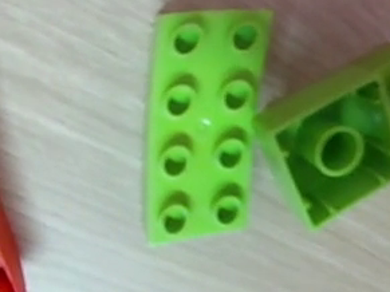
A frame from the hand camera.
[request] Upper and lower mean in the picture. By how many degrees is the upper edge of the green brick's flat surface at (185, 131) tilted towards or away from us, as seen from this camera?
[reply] 10 deg towards
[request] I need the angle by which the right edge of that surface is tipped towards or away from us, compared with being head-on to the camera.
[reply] 8 deg away
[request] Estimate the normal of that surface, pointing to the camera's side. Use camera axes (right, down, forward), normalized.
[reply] x=0.15, y=0.20, z=-0.97
